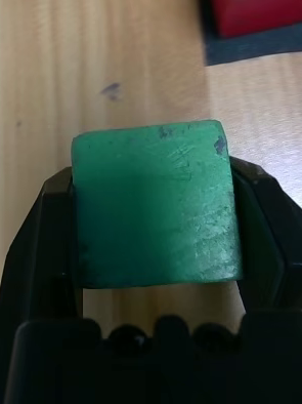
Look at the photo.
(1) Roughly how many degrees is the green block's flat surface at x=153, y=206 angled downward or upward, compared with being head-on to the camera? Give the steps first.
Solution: Normal (right, down, forward): x=0.02, y=-0.10, z=-1.00
Result: Up by 5 deg.
